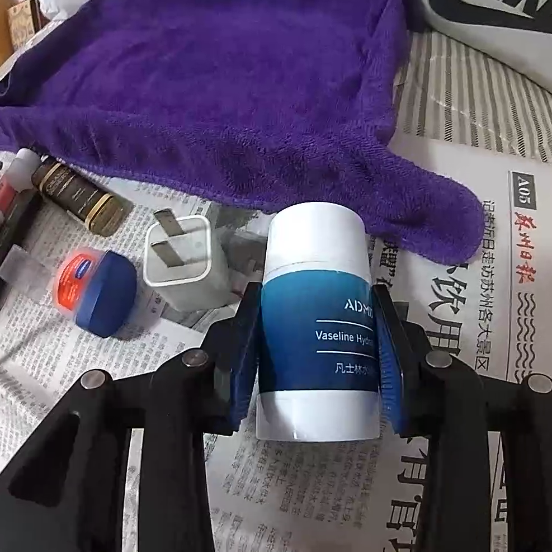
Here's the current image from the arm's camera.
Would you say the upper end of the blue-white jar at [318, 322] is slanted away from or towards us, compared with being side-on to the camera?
away from us
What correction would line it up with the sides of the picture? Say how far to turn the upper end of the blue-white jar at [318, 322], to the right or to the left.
0 degrees
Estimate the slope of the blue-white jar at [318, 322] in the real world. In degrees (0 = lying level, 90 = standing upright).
2 degrees
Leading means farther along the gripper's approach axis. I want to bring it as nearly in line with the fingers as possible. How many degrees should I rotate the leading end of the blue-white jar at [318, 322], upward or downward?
turn it 41 degrees downward
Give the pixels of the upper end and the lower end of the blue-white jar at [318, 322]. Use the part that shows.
[318, 202] and [319, 441]
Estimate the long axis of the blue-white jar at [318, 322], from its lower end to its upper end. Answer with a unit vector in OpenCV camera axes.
(0.06, -0.92, 0.38)
